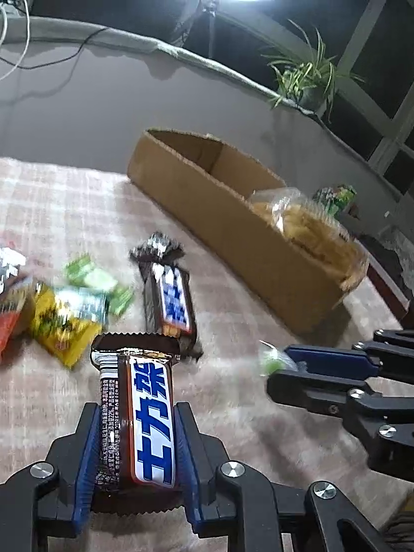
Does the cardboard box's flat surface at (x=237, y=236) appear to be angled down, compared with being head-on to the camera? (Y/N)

Y

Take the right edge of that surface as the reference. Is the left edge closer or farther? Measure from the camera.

farther

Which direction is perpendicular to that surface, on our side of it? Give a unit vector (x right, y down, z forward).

x=-0.64, y=0.38, z=-0.67

